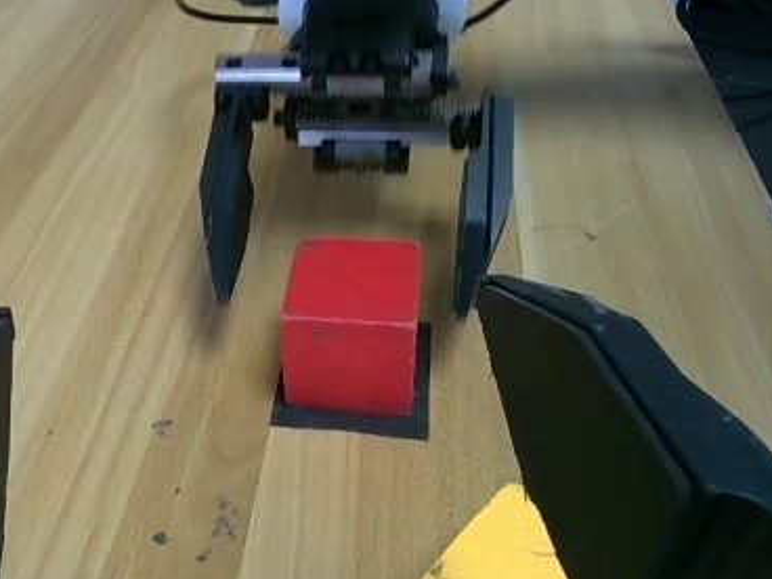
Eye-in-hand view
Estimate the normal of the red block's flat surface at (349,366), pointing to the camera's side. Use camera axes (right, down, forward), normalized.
(-0.07, 0.64, -0.76)

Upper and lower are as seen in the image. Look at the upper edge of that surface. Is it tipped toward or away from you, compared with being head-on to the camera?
toward me

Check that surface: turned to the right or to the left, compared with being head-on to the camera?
to the left

